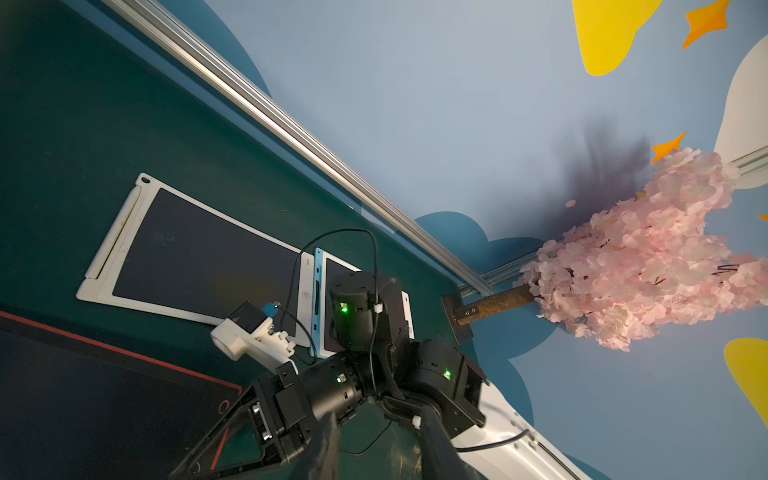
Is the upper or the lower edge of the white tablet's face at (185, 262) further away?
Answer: upper
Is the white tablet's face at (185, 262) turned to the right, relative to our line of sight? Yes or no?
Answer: yes
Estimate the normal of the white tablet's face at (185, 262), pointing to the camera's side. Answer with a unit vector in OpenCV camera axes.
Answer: (0.74, -0.44, -0.51)
